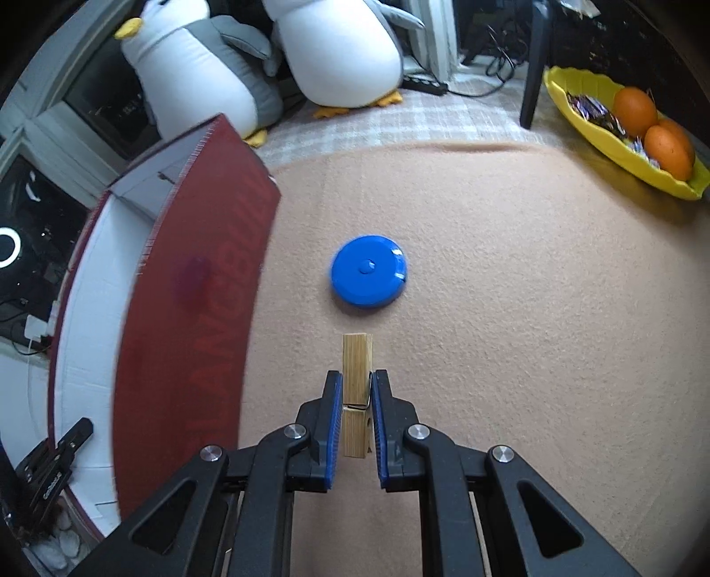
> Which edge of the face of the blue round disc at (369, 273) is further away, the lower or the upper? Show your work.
Normal (right, down, forward): [-0.23, -0.35, -0.91]
Result: Upper.
